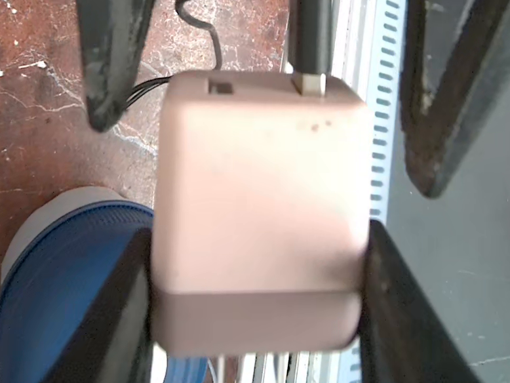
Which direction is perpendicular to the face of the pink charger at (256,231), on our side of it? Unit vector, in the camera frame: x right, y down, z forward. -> x=0.07, y=0.43, z=-0.90
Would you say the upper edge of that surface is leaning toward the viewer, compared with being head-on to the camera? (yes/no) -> Yes.
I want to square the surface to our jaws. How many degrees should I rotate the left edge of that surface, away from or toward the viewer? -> Turn it 3 deg away from the viewer.
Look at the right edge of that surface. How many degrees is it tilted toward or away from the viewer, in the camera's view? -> 5 deg away.
